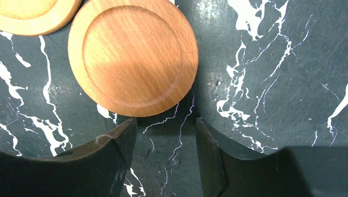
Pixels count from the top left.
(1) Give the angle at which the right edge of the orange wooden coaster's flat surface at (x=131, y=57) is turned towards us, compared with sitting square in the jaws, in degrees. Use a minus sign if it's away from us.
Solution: 2
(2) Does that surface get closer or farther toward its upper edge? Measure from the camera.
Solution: Closer.
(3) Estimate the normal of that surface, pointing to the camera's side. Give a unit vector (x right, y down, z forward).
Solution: x=-0.02, y=0.42, z=-0.91
